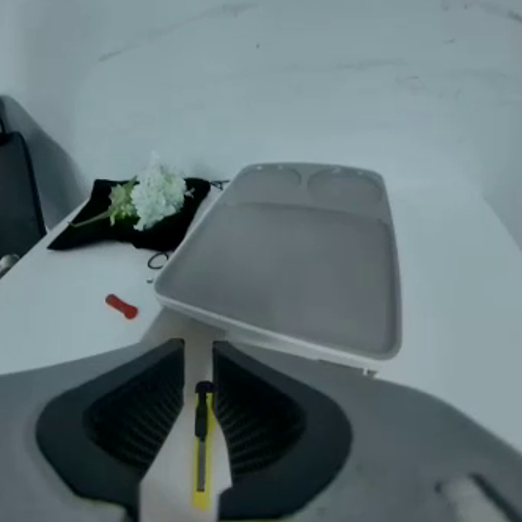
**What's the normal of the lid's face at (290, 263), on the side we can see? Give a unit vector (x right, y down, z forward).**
(-0.05, -0.66, -0.75)

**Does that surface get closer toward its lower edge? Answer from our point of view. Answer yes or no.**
yes

